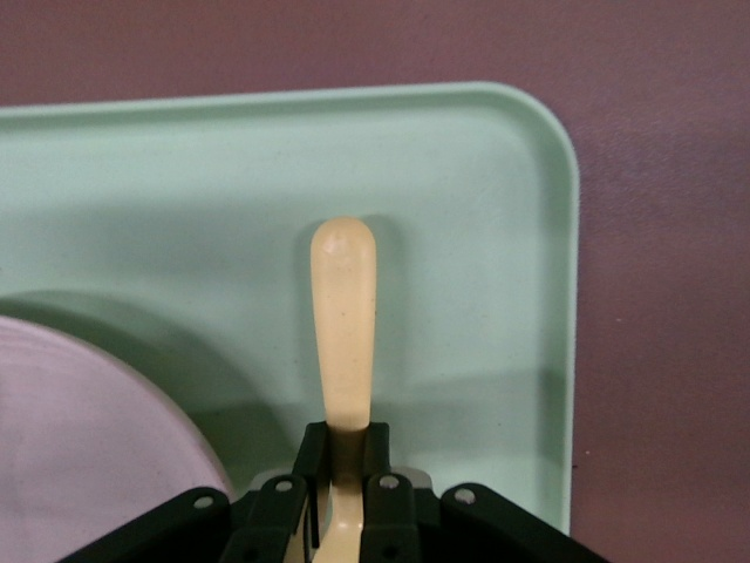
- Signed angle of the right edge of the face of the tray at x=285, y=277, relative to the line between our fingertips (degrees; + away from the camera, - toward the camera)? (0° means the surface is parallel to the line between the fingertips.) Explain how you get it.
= Normal (right, down, forward): [-0.02, 0.16, -0.99]
Line between the fingertips: [1.00, -0.01, 0.00]
Result: -1
